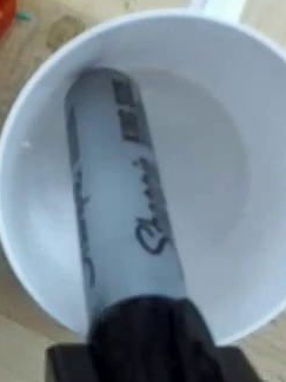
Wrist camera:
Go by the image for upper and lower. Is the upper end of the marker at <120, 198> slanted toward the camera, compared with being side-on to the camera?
Nope.

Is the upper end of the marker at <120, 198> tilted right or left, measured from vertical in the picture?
Left.

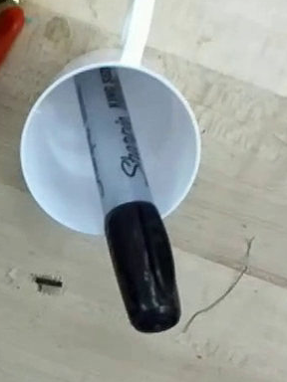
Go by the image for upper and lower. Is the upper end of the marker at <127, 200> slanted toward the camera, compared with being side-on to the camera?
Nope.

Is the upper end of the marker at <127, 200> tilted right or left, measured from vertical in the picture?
Left.

